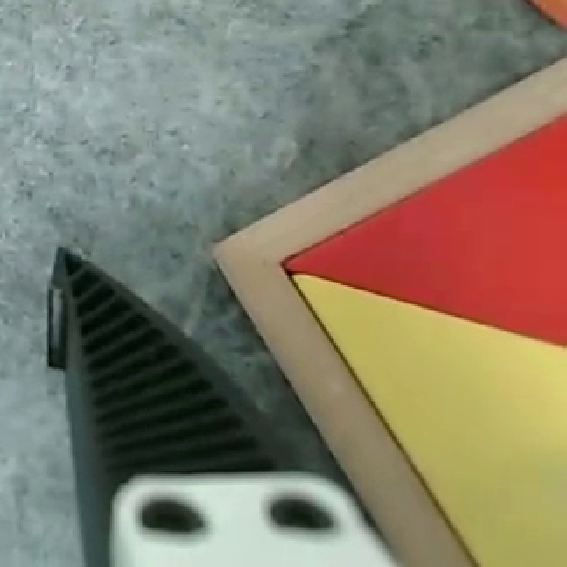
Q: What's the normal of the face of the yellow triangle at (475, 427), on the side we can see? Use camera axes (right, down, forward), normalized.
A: [0.05, -0.14, -0.99]
